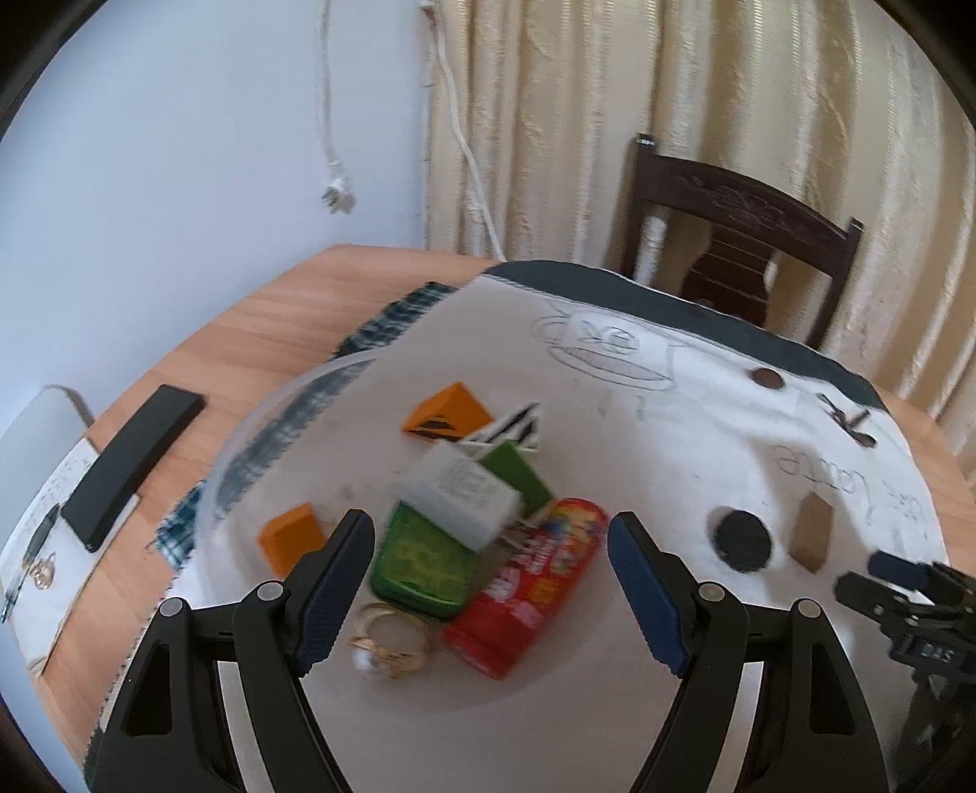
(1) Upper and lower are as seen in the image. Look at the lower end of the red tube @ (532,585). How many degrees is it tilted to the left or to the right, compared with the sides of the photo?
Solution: Left by 38 deg
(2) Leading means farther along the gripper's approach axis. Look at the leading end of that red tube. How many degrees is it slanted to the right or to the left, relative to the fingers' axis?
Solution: Right by 42 deg
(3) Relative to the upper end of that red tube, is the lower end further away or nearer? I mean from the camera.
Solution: Nearer
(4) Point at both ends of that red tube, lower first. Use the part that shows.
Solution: (467,662) and (593,503)
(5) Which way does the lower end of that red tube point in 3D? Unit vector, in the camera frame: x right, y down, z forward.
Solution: (-0.62, 0.50, -0.60)
